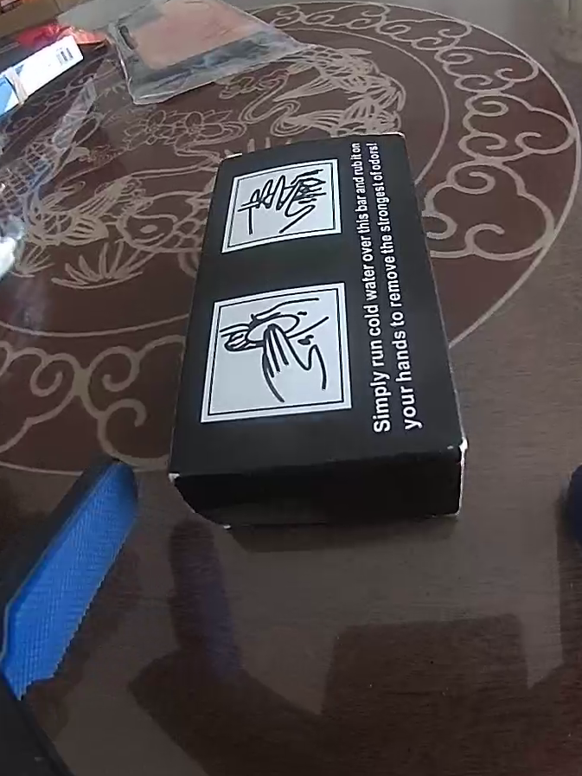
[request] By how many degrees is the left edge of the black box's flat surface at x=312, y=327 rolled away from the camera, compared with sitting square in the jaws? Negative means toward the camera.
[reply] 8
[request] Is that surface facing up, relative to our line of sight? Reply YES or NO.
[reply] YES
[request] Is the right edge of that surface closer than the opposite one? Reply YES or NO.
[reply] YES
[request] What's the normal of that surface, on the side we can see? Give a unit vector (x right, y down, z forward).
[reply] [-0.22, -0.51, -0.83]
